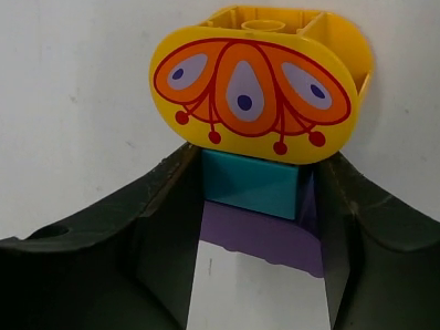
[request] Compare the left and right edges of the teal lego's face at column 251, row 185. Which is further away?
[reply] The left edge.
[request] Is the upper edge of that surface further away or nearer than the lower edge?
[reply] Nearer.
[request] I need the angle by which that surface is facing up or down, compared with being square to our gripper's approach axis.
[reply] 26 degrees up.
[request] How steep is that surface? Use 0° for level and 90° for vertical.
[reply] 6 degrees.
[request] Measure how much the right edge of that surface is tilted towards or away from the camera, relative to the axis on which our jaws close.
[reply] 17 degrees towards the camera.
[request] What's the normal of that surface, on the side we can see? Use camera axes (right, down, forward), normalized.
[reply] x=-0.40, y=0.52, z=-0.75
